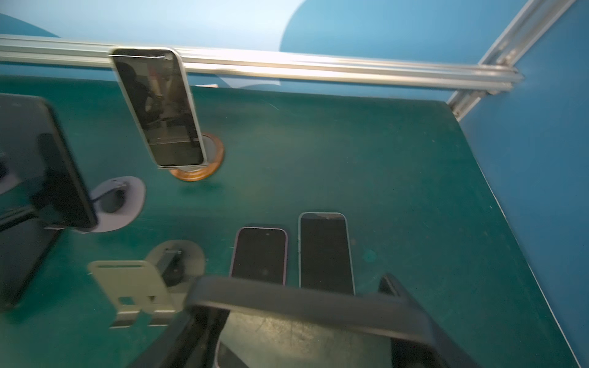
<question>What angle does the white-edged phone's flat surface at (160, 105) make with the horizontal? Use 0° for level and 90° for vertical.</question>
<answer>68 degrees</answer>
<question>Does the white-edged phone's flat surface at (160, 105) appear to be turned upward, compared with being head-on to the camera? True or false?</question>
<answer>False</answer>
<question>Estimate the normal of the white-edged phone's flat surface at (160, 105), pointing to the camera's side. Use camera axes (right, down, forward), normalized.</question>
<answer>(0.12, 0.65, -0.75)</answer>
